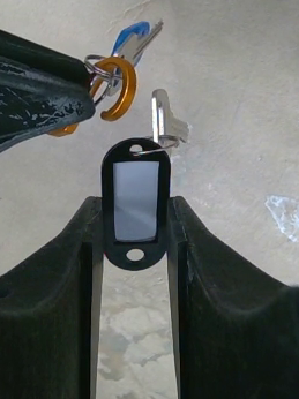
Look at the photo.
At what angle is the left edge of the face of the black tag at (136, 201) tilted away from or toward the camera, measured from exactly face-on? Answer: toward the camera by 5 deg
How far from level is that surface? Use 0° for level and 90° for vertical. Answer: 22 deg
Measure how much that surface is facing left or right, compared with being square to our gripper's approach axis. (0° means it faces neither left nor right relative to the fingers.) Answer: right by 6 deg
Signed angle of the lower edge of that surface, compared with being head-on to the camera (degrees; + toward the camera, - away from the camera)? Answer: -29
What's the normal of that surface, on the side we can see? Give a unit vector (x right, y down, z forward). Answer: x=0.11, y=0.48, z=-0.87
